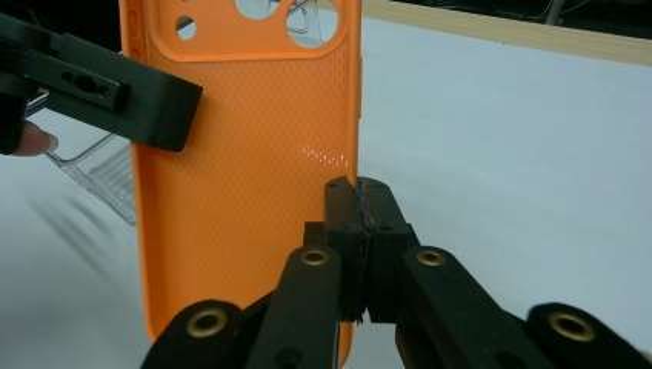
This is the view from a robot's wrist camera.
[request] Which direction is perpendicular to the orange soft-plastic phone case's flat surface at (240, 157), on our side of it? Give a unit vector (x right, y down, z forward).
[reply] (-0.09, 0.10, -0.99)
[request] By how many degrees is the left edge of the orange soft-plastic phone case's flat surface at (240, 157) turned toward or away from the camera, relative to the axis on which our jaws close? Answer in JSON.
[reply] {"direction": "away", "degrees": 6}
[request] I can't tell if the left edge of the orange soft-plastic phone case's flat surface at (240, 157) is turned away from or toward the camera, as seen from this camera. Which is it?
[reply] away
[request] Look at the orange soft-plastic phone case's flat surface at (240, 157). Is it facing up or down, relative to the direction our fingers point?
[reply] up
